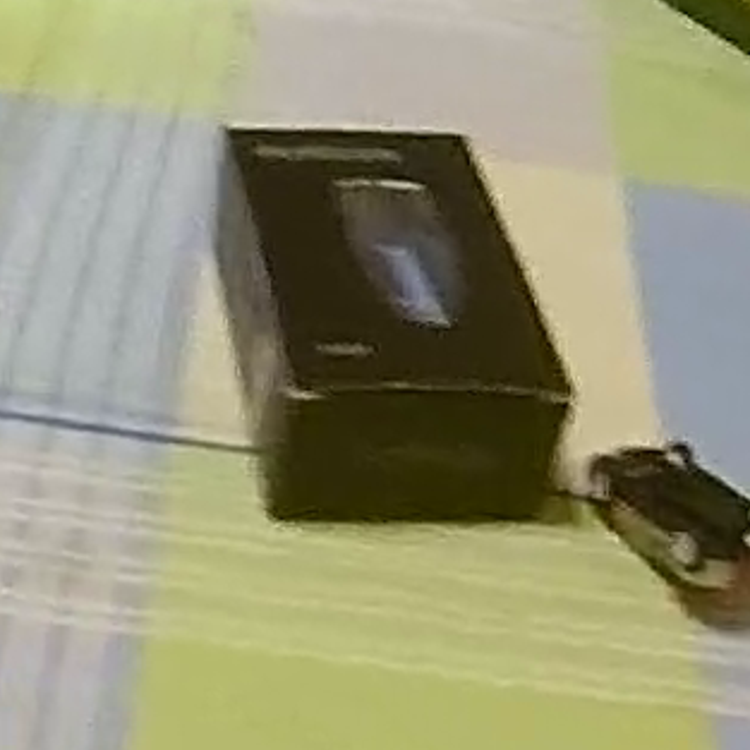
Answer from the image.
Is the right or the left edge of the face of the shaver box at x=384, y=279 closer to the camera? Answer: left
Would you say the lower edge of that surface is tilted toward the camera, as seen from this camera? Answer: yes
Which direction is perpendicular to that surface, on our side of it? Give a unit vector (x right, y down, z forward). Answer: [0.17, -0.77, -0.61]
